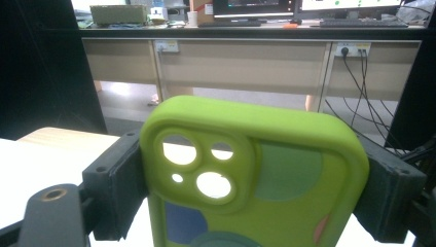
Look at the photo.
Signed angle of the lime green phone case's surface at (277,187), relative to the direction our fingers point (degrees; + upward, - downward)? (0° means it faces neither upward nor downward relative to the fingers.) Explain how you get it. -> Normal (right, down, forward): [-0.16, 0.36, -0.92]
Fingers: [0.00, -0.31, 0.95]
Result: -3
